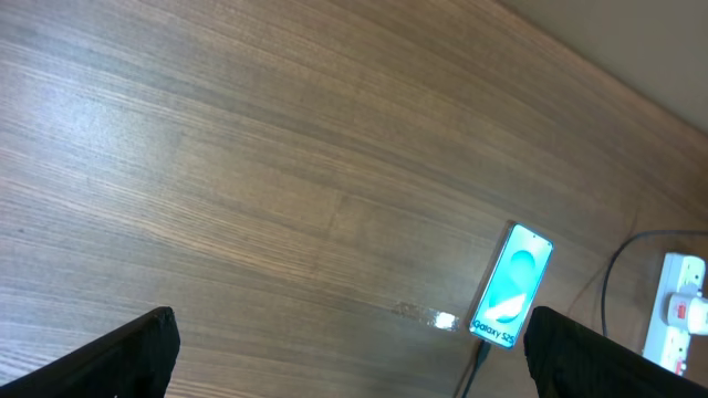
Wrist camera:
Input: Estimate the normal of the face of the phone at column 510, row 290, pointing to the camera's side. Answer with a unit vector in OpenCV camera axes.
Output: x=0.27, y=0.02, z=-0.96
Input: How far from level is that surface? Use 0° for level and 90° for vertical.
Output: 2 degrees
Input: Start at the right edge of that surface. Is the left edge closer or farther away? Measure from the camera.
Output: closer
